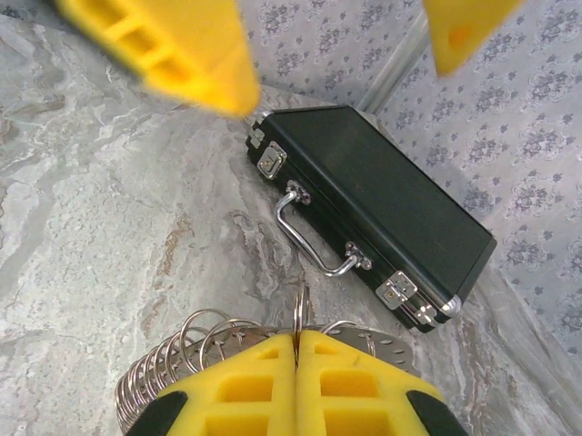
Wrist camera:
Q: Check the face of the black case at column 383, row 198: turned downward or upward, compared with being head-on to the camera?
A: Up
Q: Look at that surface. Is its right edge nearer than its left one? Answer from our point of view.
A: Nope
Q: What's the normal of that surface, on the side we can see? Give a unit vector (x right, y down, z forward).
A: x=0.43, y=-0.65, z=-0.63
